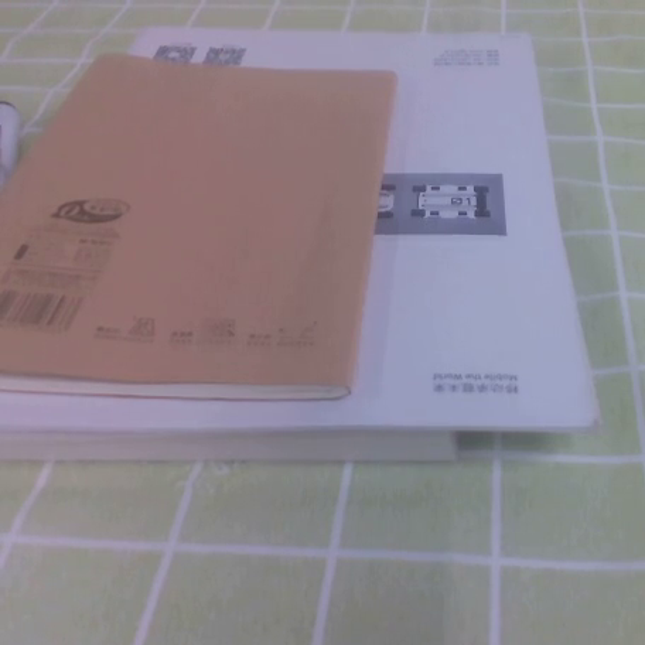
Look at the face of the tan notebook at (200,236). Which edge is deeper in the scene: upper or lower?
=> Upper.
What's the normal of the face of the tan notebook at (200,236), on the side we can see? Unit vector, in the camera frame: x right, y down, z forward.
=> x=-0.05, y=-0.73, z=-0.68
